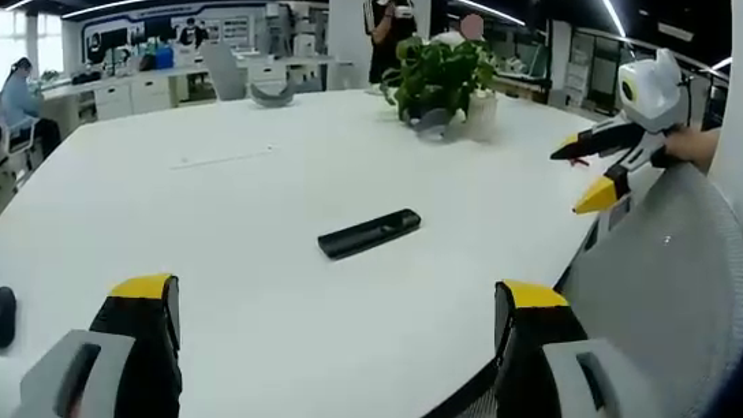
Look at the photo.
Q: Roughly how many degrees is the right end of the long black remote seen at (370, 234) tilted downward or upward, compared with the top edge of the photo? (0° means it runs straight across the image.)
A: up by 20°
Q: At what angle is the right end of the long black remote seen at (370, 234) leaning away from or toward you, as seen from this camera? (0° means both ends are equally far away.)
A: away by 28°
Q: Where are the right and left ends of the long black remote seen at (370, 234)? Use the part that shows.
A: (419, 215) and (321, 250)
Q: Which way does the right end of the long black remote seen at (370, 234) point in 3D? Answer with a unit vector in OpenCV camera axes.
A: x=0.84, y=-0.26, z=0.48
